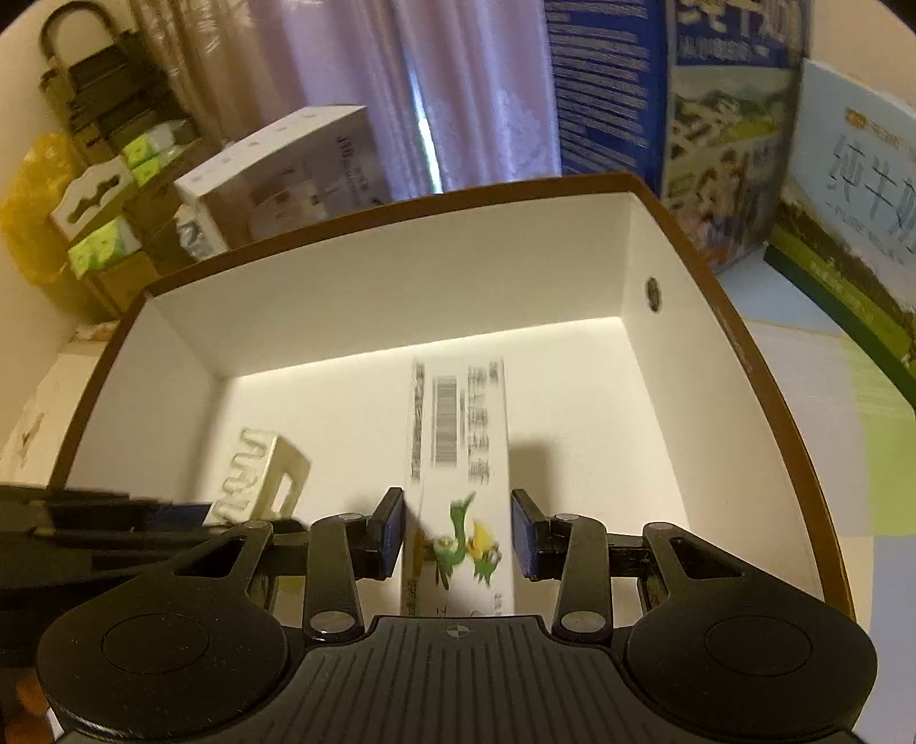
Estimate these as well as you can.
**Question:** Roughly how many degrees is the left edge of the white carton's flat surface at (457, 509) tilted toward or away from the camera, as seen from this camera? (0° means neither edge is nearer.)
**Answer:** Away by 3°

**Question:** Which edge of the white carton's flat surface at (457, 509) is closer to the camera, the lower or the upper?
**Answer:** Lower

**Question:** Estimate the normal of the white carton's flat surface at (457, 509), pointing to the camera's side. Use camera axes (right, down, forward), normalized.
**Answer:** [-0.06, -0.54, -0.84]

